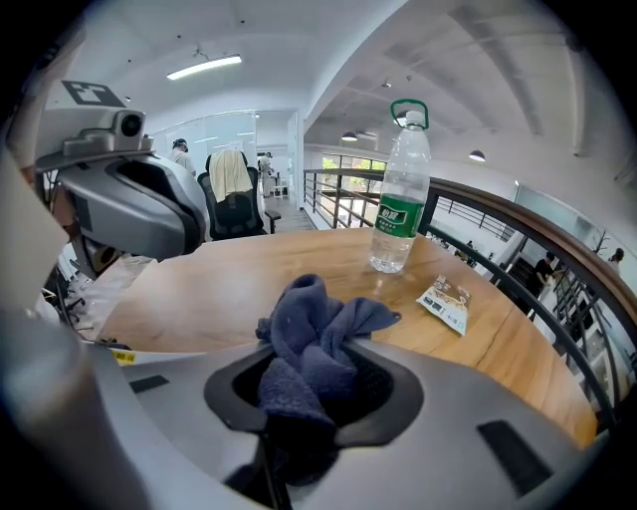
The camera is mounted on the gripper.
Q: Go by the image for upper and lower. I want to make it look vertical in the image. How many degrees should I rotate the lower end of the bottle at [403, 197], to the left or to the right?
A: turn it to the right by 11°
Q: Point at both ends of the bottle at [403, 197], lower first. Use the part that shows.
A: [383, 271] and [416, 111]
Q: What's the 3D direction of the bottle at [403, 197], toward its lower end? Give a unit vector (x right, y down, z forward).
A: x=-0.07, y=0.90, z=0.44
